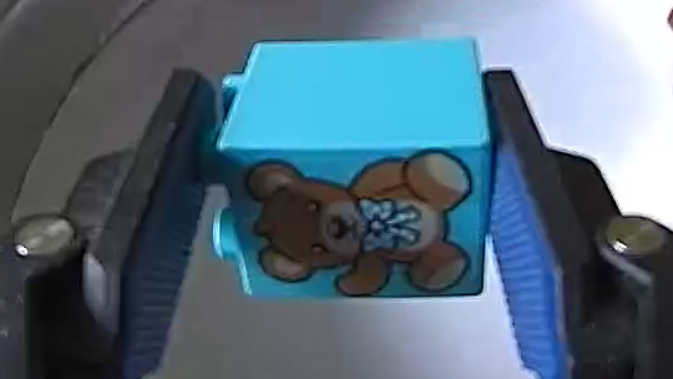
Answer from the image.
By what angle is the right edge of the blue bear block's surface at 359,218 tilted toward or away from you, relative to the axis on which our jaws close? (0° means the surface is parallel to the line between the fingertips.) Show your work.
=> Normal (right, down, forward): [-0.08, 0.65, -0.76]
Line between the fingertips: [1.00, 0.00, 0.01]
Result: Toward me by 5°
